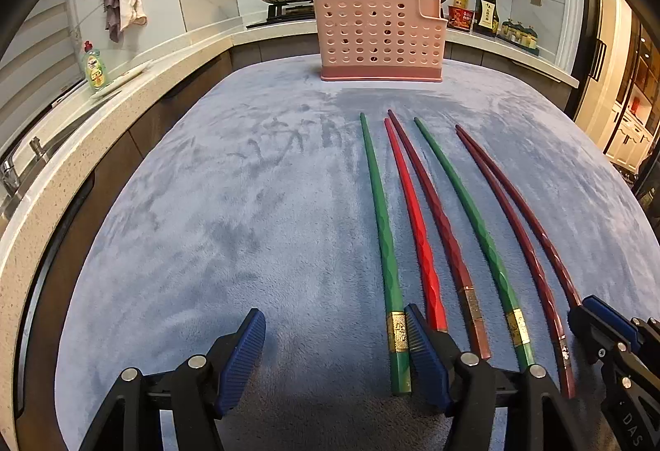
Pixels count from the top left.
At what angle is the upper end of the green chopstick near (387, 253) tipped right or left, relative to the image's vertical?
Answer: 8 degrees left.
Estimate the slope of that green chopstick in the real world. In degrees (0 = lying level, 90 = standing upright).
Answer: 1 degree.
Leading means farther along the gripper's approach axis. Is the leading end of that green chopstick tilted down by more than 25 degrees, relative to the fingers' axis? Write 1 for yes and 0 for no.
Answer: 0
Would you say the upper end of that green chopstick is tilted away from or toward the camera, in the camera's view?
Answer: Away from the camera.
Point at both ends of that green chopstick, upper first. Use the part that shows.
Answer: (362, 113) and (400, 394)
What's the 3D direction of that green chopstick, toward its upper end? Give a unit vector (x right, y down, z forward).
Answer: x=0.01, y=-0.77, z=0.64
